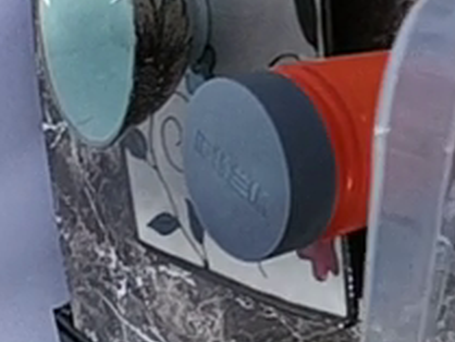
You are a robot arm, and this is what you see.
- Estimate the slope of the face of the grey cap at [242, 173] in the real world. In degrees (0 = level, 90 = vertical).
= 1°
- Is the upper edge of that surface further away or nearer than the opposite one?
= nearer
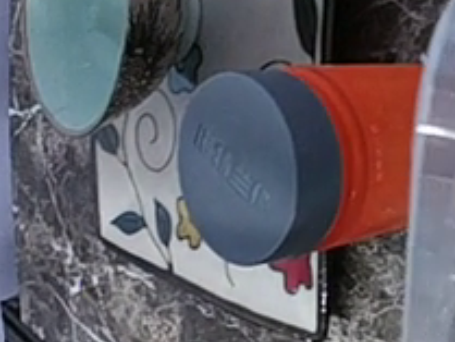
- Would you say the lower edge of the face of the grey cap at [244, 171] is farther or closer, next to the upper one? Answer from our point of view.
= farther
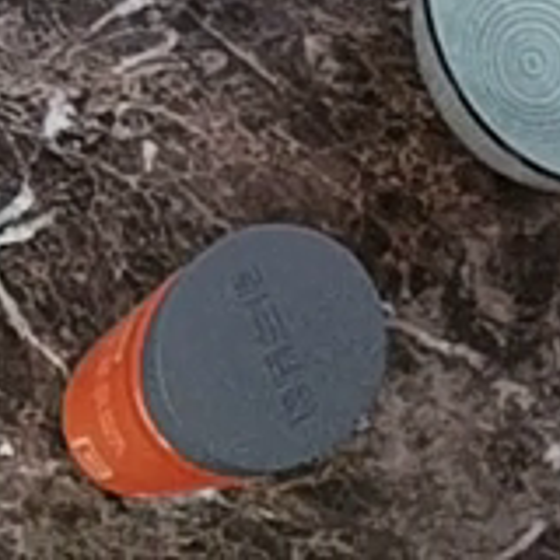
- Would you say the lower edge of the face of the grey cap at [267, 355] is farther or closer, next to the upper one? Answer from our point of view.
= closer
